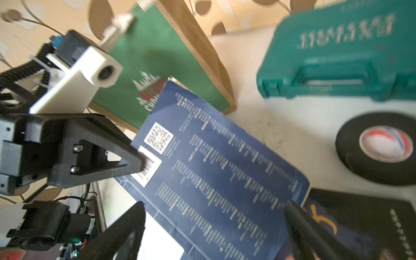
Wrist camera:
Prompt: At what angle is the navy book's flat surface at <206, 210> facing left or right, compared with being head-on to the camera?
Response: Left by 10 degrees.

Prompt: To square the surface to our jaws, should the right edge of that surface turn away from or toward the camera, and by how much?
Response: Turn it away from the camera by 8 degrees.

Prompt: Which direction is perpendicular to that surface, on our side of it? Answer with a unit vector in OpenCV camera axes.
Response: x=-0.16, y=-0.19, z=-0.97

